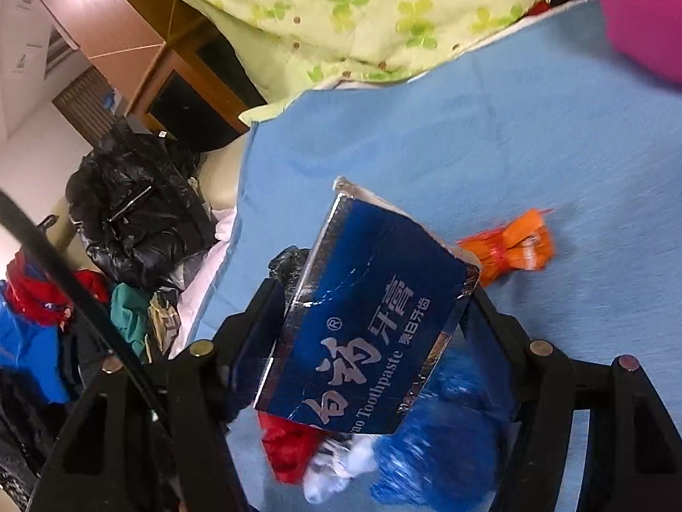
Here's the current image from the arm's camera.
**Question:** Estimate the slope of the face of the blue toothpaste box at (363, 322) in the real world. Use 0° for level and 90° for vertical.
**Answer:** 72°

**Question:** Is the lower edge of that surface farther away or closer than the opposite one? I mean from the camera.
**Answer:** Farther away

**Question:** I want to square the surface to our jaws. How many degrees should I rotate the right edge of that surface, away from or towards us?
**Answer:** Turn it 16° towards us

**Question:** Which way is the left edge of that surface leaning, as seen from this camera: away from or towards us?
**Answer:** Towards us

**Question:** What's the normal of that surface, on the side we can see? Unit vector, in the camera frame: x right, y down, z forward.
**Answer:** (0.20, 0.24, -0.95)

